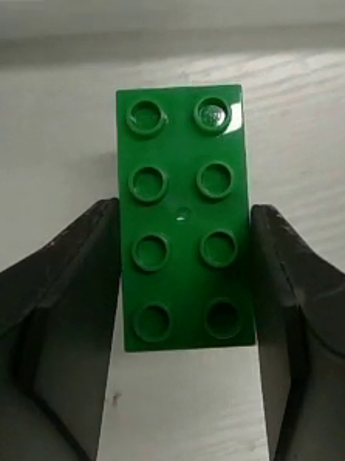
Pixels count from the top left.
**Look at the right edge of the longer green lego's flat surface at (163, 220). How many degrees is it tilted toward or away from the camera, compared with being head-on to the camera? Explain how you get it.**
Normal (right, down, forward): x=-0.09, y=0.01, z=-1.00
Result: Toward by 6 degrees.

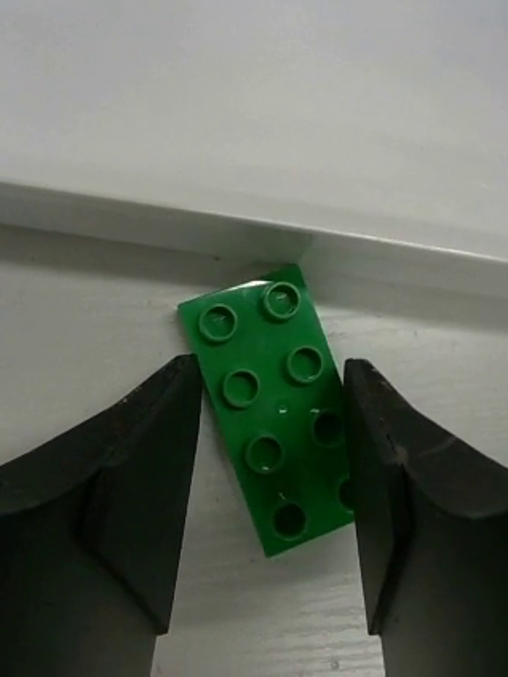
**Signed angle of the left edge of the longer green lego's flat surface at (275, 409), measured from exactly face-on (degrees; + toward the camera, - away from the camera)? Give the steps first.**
Normal (right, down, forward): x=0.04, y=-0.07, z=-1.00
Result: 4

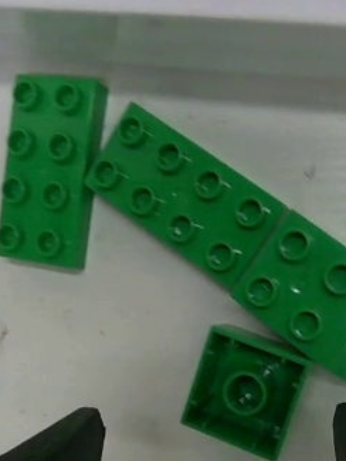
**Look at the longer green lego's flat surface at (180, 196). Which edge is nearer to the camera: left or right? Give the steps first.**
Normal (right, down, forward): x=-0.40, y=-0.11, z=-0.91
Result: Right.

